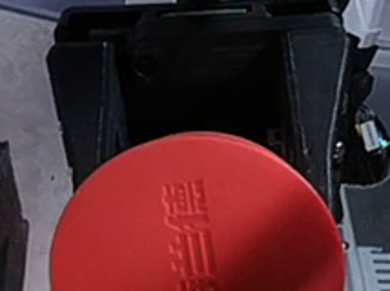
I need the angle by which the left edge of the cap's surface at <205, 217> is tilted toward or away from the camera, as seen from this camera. toward the camera by 1°
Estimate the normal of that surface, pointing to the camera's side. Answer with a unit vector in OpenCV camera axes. x=0.01, y=-0.09, z=-1.00
